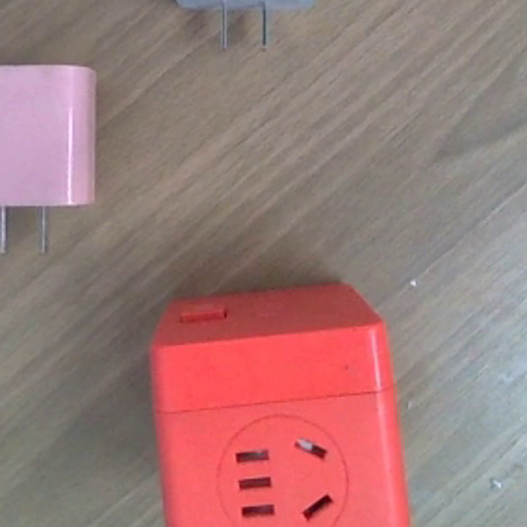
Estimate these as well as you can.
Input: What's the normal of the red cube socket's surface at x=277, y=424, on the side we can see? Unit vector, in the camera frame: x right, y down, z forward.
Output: (0.05, 0.13, -0.99)
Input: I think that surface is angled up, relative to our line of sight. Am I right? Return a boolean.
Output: False
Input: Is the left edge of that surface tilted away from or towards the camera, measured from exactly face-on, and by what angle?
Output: Towards the camera by 4°
